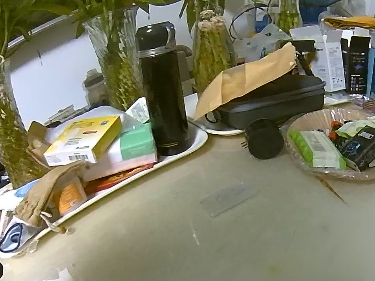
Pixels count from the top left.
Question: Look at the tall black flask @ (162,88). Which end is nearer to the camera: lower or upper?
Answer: Upper

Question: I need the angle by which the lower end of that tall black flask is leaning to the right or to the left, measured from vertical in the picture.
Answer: 9 deg right

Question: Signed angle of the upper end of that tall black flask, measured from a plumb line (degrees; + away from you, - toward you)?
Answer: 0

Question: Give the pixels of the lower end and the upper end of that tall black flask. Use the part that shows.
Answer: (175,154) and (153,23)

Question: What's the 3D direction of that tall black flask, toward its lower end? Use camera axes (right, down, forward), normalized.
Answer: x=0.18, y=0.89, z=0.42

